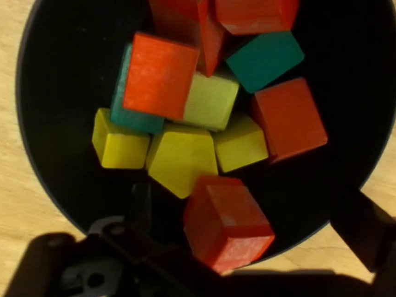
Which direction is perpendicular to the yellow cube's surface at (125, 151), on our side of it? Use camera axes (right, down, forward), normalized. [0.37, 0.53, -0.76]
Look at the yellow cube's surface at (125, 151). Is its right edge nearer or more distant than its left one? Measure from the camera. More distant.
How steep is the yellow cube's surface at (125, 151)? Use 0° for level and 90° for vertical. 18 degrees.
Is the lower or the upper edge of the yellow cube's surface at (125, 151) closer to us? Upper.
